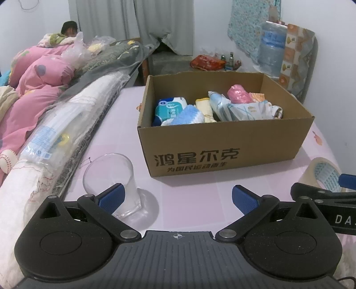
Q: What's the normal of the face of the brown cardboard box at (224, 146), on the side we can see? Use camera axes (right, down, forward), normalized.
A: [0.08, 0.69, -0.72]
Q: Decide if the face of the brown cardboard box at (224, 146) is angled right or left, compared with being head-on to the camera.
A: right
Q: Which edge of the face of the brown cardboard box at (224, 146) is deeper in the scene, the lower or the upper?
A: lower
